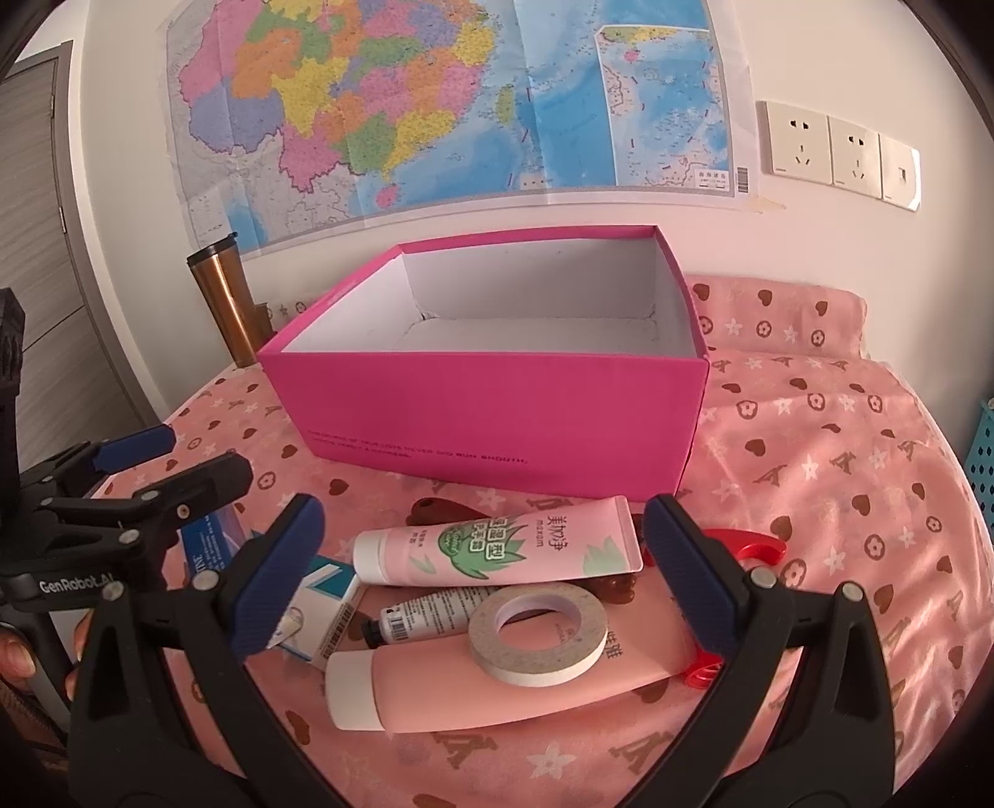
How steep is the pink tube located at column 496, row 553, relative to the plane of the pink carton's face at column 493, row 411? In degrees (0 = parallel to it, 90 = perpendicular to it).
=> 17 deg
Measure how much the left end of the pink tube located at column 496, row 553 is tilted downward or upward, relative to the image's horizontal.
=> Downward by 6 deg
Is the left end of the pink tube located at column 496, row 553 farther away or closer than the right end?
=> Farther away
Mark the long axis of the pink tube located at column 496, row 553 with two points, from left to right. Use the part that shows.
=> column 353, row 560 and column 637, row 530
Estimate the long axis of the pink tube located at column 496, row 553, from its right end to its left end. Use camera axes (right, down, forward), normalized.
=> [-0.98, 0.16, 0.11]
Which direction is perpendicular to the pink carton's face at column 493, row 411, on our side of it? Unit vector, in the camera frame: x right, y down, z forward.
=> [-0.27, 0.64, -0.72]
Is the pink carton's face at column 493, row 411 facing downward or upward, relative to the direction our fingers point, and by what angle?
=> Downward by 25 deg
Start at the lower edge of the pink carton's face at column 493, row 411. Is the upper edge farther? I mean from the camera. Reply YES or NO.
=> NO
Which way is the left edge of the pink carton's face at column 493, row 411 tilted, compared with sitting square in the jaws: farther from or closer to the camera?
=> Farther from the camera
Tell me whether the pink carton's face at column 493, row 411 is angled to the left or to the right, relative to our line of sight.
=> To the left
